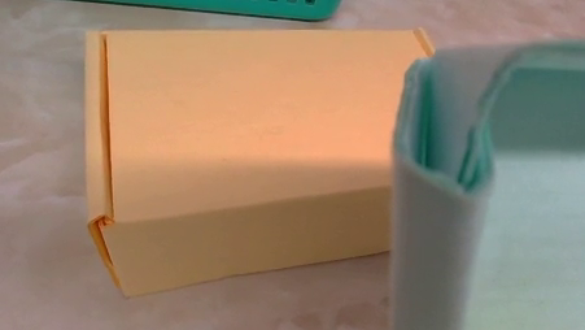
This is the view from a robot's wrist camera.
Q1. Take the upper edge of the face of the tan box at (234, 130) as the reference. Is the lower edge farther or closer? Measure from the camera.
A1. Closer.

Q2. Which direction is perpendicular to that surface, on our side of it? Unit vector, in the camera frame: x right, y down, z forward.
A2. [0.06, -0.68, -0.73]

